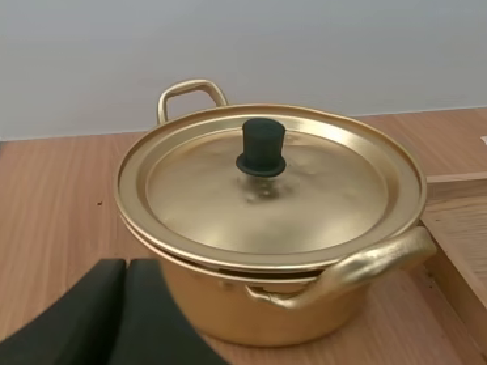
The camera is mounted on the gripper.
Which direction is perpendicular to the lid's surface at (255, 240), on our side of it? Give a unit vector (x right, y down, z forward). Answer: x=-0.03, y=-0.85, z=-0.53
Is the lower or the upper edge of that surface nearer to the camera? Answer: Lower
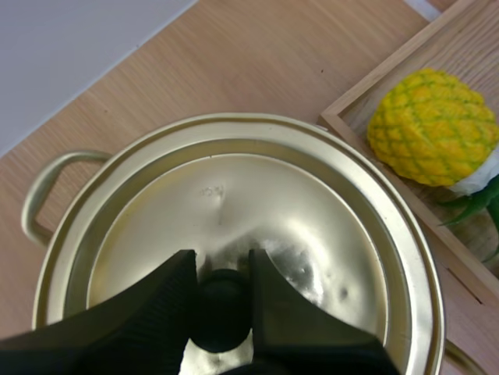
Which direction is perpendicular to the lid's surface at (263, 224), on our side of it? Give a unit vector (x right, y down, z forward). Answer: x=-0.08, y=-0.17, z=-0.98
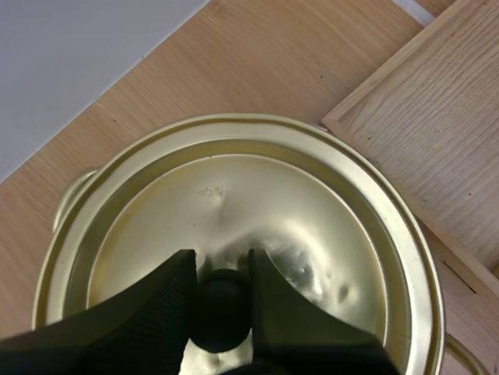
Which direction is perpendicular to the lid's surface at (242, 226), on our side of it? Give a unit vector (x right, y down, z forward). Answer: x=0.02, y=-0.06, z=-1.00
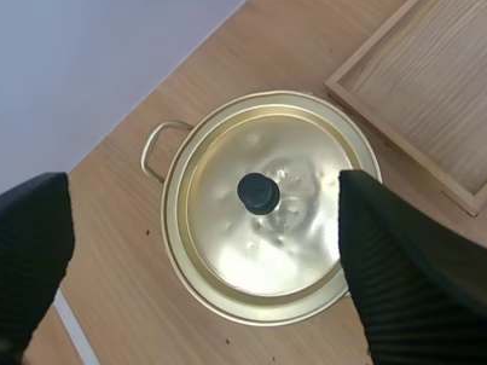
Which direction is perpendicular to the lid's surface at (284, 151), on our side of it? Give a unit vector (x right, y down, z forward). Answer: x=-0.37, y=-0.23, z=-0.90
